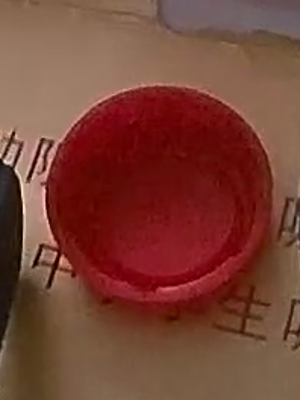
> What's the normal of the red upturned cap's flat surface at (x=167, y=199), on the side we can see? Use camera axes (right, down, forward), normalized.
(-0.06, 0.19, -0.98)
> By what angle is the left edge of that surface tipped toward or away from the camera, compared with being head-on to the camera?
3 degrees away from the camera.
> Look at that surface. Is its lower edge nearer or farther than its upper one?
Farther.
